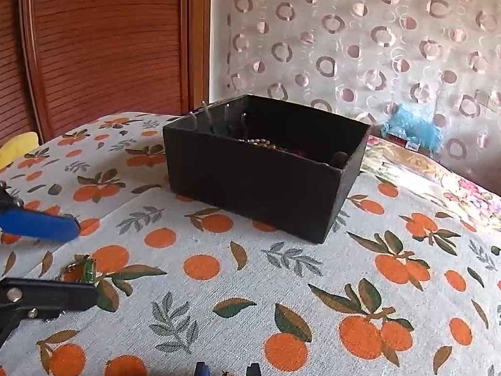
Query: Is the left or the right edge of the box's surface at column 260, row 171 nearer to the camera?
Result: Right
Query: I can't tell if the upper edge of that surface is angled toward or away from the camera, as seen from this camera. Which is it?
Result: Toward
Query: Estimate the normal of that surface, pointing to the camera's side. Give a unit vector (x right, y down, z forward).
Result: [-0.46, 0.43, -0.78]
